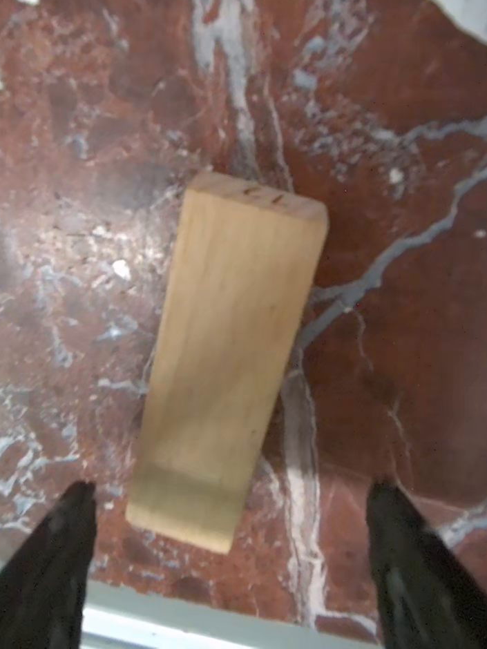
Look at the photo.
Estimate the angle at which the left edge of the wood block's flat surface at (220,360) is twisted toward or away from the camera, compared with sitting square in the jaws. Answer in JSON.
{"direction": "away", "degrees": 10}
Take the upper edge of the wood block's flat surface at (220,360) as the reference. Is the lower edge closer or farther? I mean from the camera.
Farther
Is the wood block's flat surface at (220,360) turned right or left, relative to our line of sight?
Left
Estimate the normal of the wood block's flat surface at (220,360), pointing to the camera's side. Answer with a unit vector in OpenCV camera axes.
[-0.12, 0.49, -0.86]
